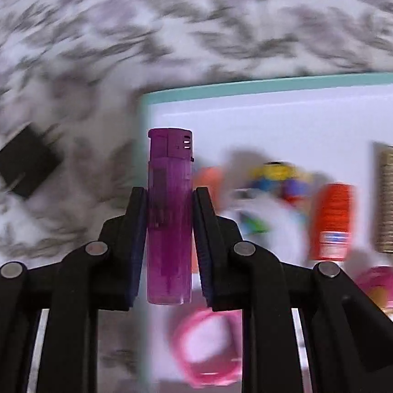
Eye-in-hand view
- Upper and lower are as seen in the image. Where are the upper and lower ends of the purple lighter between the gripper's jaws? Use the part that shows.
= <172, 128> and <168, 304>
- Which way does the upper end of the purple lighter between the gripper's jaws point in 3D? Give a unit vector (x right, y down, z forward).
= x=0.01, y=-1.00, z=0.00
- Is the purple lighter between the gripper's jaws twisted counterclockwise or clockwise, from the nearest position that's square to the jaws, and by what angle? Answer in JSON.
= {"direction": "CW", "degrees": 1}
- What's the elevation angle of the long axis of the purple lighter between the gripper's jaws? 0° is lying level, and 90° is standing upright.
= 11 degrees
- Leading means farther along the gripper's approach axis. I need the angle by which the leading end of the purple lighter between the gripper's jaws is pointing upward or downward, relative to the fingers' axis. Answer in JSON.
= {"direction": "up", "degrees": 60}
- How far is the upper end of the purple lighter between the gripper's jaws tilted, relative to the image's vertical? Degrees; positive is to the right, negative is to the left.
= 1
